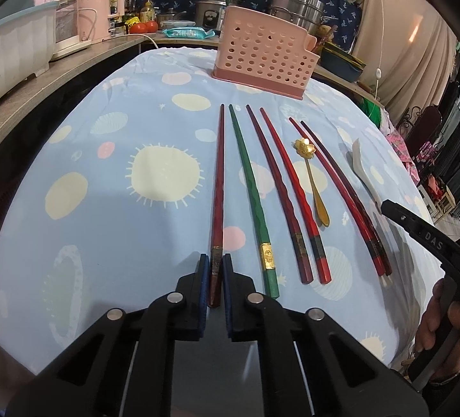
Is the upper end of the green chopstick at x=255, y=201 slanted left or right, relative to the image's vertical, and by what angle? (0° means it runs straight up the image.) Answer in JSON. {"direction": "left", "degrees": 12}
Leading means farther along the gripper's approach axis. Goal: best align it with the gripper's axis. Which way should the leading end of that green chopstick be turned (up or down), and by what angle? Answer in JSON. {"turn": "down", "degrees": 42}
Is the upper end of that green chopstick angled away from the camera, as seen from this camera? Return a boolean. True
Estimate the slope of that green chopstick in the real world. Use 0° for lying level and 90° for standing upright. 1°
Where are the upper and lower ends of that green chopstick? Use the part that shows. x=230, y=105 and x=273, y=299
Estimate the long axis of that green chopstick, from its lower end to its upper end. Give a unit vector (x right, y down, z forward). (-0.11, -0.84, 0.53)
